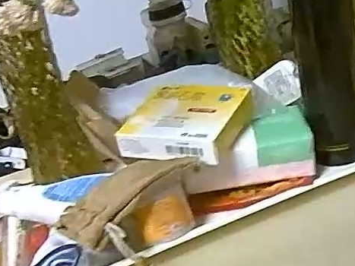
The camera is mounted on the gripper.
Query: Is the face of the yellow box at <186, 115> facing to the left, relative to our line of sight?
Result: Yep.
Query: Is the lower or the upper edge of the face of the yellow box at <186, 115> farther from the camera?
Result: Upper.
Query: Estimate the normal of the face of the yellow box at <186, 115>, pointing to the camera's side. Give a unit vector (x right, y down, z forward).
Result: (-0.22, -0.82, -0.53)
